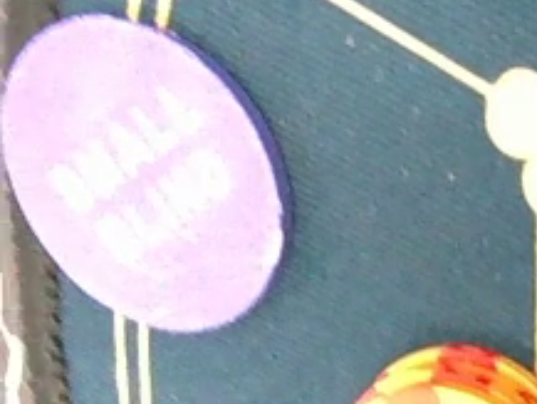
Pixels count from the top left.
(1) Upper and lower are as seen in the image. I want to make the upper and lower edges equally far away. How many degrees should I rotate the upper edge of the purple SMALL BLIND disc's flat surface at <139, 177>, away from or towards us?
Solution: Turn it away from us by 13 deg.
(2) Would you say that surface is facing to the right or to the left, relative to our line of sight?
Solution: To the left.
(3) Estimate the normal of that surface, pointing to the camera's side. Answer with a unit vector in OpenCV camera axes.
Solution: [-0.59, 0.17, -0.79]
